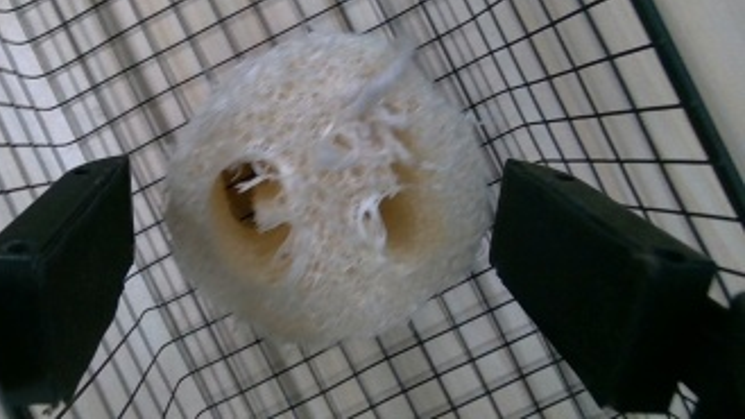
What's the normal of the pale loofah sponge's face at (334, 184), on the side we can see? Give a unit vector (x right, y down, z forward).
x=0.18, y=0.34, z=-0.92
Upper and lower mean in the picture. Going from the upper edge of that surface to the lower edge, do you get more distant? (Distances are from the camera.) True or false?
True.
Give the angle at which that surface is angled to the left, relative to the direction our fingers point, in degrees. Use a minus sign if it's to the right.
2
